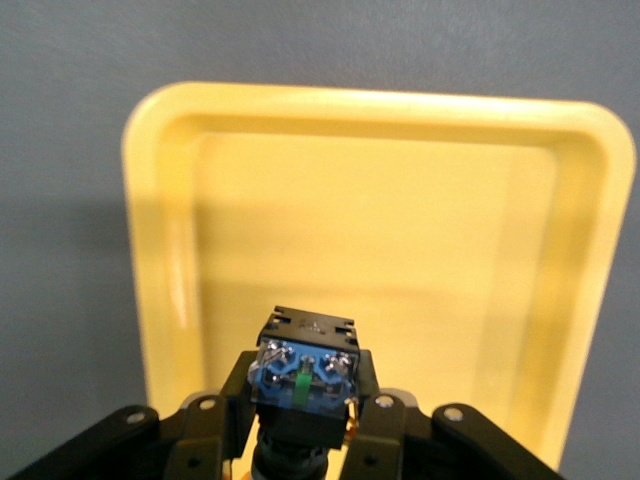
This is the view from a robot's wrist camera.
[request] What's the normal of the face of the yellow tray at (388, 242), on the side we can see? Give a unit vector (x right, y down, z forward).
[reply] (0.04, 0.27, -0.96)
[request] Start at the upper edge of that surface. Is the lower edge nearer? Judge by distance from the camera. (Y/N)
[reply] N
